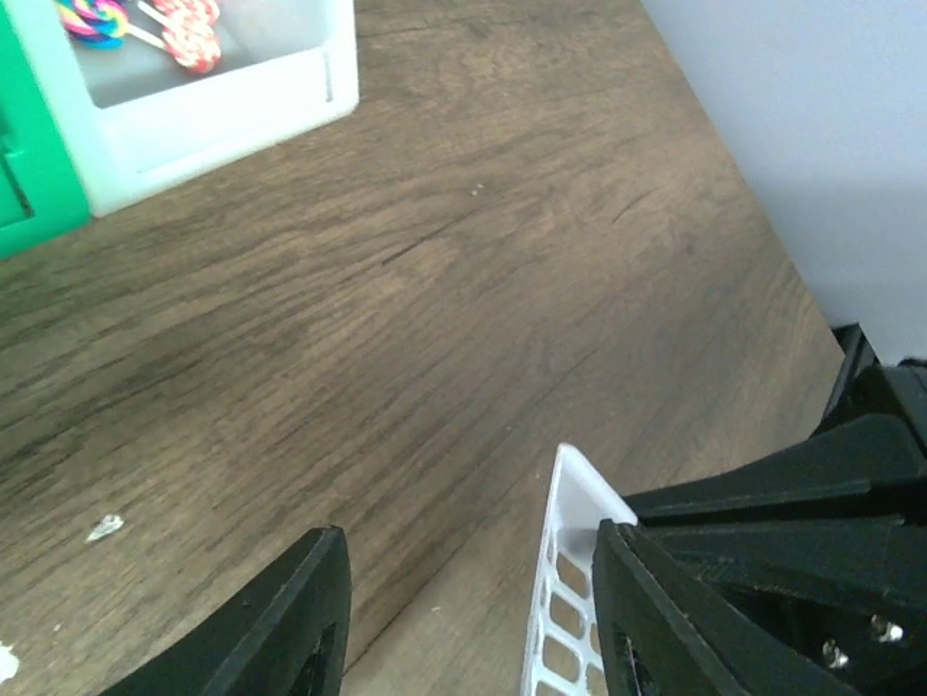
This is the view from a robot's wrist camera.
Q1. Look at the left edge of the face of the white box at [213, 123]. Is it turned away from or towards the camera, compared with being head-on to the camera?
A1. towards

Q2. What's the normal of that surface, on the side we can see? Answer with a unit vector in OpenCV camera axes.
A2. (0.84, 0.28, -0.46)

